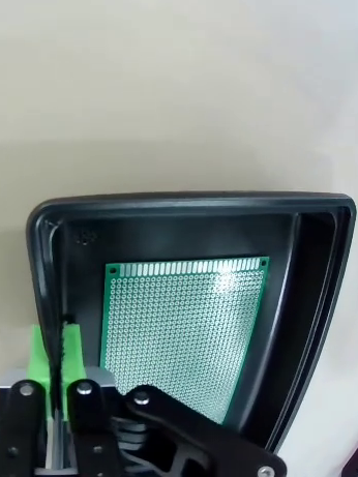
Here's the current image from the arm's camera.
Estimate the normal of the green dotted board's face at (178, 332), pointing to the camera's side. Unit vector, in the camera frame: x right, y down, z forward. (0.33, 0.34, -0.88)
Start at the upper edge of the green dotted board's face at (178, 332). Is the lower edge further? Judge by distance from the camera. Yes
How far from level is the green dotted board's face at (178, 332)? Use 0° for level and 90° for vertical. 1°
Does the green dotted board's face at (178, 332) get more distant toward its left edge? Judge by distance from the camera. No
